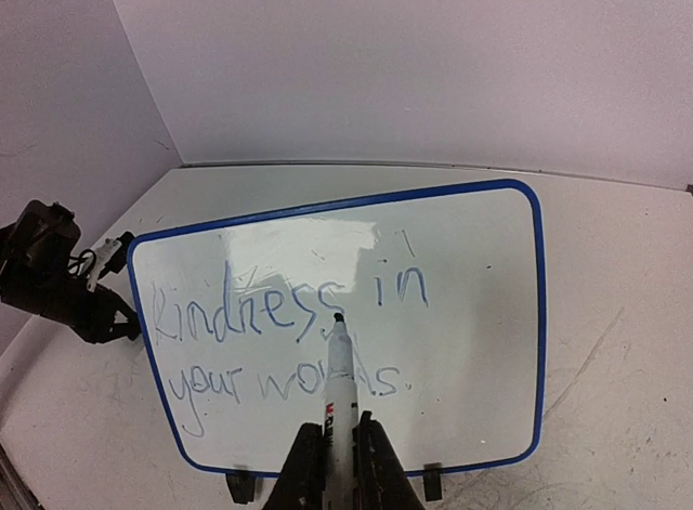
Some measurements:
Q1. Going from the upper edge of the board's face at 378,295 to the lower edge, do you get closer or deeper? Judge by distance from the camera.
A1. Deeper.

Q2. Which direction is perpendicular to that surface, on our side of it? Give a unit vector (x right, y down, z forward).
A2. (-0.15, 0.18, -0.97)

